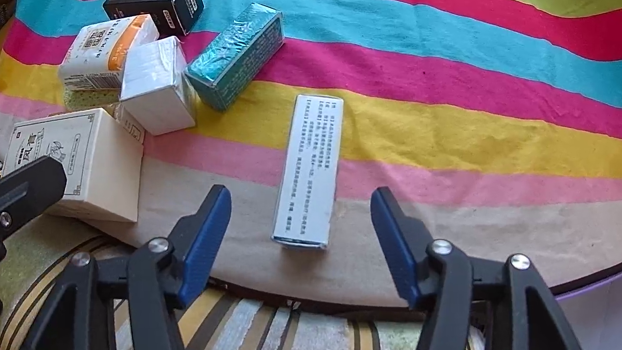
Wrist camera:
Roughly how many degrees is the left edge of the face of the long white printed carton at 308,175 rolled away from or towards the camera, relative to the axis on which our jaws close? Away by 2°.
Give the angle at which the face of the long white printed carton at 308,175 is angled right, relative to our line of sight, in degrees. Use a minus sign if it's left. -1
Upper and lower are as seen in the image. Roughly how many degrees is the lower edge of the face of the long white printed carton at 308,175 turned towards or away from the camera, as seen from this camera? Towards by 17°.
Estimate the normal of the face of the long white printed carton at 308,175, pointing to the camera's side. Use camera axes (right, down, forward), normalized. x=0.00, y=-0.29, z=-0.96
